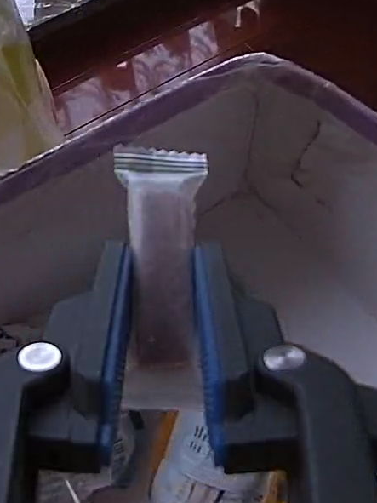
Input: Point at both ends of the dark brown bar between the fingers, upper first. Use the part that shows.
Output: (162,144) and (165,412)
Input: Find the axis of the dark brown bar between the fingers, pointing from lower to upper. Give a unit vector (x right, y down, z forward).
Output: x=-0.02, y=-1.00, z=0.06
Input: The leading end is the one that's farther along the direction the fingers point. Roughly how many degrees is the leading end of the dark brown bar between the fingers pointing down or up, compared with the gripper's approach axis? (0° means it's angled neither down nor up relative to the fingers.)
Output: 58° up
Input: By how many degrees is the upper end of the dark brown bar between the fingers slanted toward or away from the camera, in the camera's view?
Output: 1° away
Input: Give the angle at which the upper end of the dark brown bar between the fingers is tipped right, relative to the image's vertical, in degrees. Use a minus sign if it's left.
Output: -1
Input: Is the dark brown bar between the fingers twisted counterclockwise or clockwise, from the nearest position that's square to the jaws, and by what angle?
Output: 1° counterclockwise
